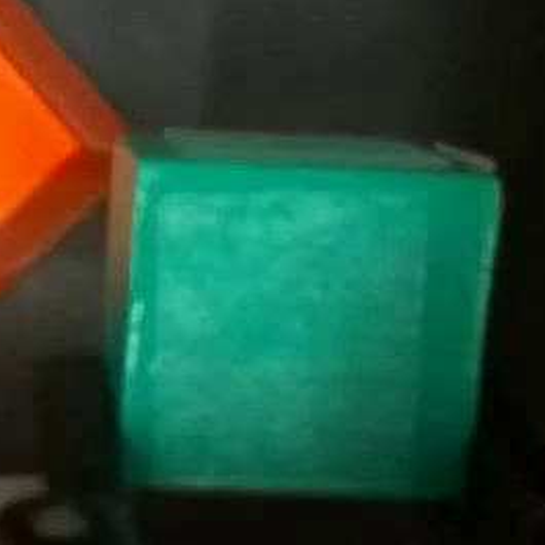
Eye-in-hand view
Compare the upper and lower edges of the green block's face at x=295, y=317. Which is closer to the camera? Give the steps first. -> Normal (right, down, forward): (0.16, 0.13, -0.98)
Result: the upper edge
